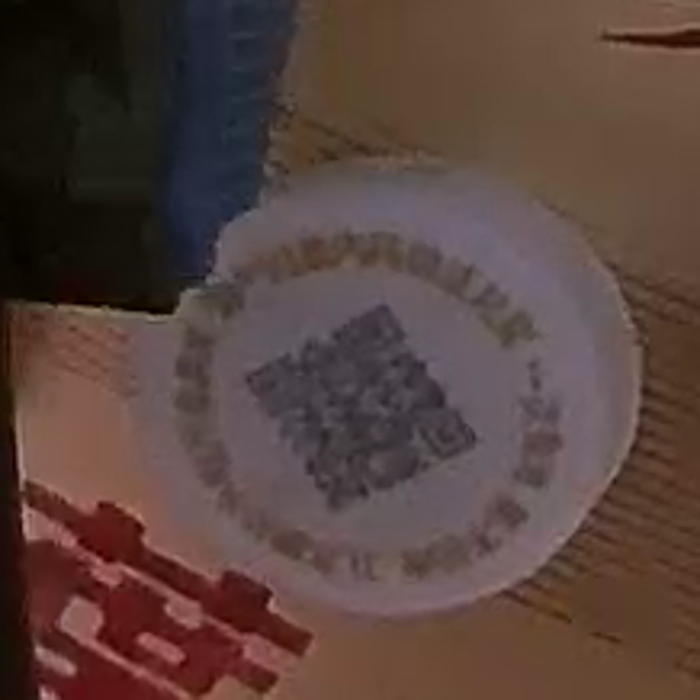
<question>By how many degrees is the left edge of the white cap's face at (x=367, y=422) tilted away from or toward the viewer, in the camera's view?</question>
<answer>15° away</answer>
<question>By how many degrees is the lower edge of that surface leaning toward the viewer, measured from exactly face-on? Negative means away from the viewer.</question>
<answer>-14</answer>
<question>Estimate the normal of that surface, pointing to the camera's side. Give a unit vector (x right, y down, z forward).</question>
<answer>[-0.25, 0.21, -0.95]</answer>
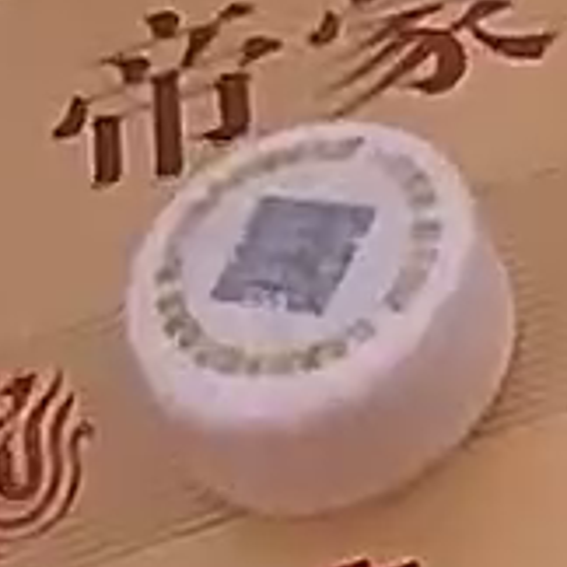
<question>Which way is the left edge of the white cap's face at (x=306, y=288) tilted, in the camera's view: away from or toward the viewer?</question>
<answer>away</answer>
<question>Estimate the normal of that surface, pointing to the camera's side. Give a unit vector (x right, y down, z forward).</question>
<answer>[-0.30, -0.61, -0.73]</answer>
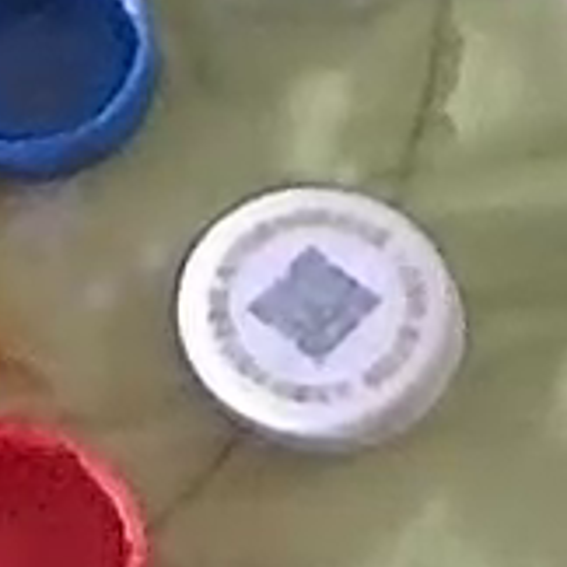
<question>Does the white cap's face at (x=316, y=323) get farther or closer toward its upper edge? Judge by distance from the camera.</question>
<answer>farther</answer>
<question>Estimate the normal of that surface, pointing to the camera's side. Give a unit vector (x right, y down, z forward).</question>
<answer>[-0.12, -0.26, -0.96]</answer>
